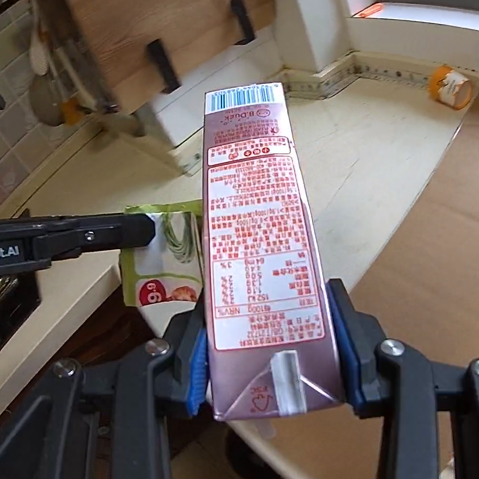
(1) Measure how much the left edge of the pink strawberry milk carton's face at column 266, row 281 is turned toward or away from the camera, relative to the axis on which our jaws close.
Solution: 4 degrees away
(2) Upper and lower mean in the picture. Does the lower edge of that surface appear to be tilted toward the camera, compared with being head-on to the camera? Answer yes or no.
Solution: Yes
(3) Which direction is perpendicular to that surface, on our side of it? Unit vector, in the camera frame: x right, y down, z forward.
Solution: x=-0.15, y=-0.41, z=-0.90
